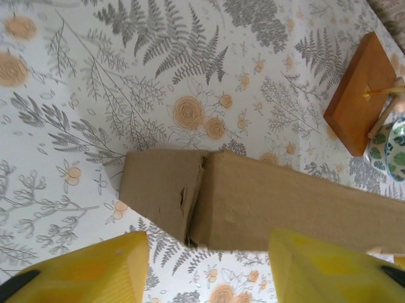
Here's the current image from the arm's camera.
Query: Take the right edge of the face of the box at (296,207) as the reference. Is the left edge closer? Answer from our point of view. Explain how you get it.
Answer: Normal (right, down, forward): (0.53, -0.08, -0.85)
Result: Yes
